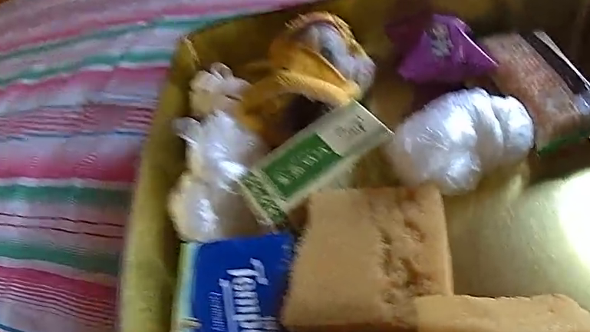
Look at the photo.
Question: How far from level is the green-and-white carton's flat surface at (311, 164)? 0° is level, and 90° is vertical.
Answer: 7 degrees

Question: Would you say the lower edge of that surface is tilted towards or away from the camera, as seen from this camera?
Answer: towards the camera

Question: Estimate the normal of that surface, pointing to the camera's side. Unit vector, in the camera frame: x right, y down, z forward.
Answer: (-0.27, -0.59, -0.76)

